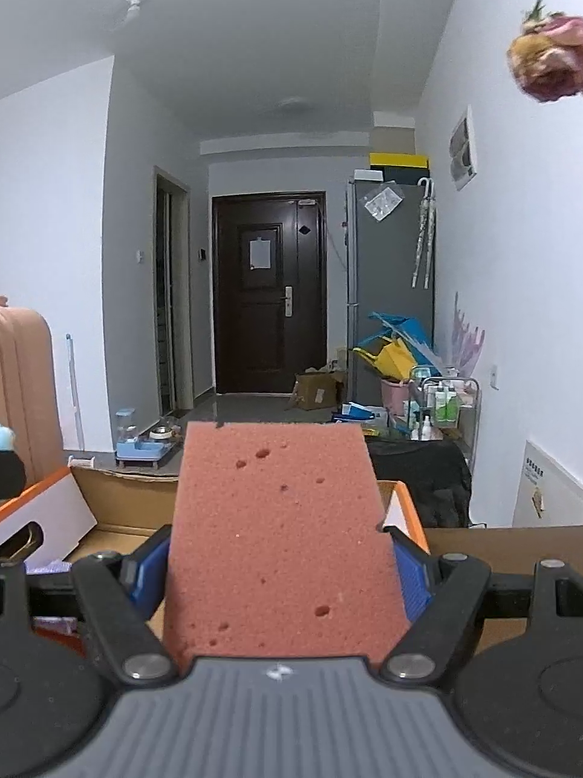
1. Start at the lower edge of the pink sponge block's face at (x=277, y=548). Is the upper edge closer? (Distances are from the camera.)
no
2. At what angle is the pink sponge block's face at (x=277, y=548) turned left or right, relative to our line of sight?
right by 4°
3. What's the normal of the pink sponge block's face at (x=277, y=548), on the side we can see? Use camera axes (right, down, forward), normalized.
x=0.07, y=-0.80, z=-0.59
